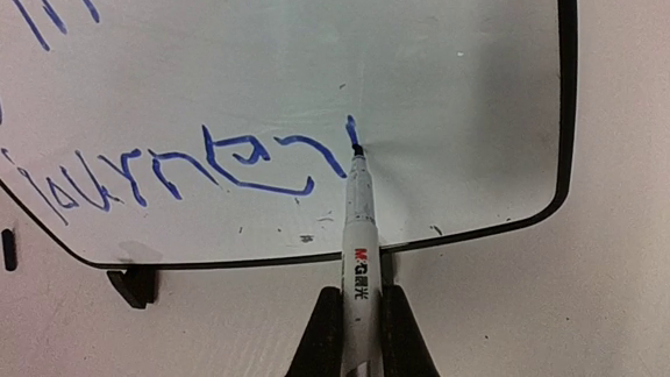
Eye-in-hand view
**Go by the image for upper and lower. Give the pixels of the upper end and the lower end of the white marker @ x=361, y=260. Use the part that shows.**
x=360, y=144 and x=363, y=376

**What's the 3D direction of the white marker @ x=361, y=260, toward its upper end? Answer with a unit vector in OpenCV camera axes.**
[0.04, -0.67, 0.74]

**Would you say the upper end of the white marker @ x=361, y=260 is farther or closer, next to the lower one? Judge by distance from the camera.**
Farther

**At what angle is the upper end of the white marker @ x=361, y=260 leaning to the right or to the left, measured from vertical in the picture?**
1 degree left

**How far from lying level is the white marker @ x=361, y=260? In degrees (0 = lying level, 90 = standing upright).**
29 degrees

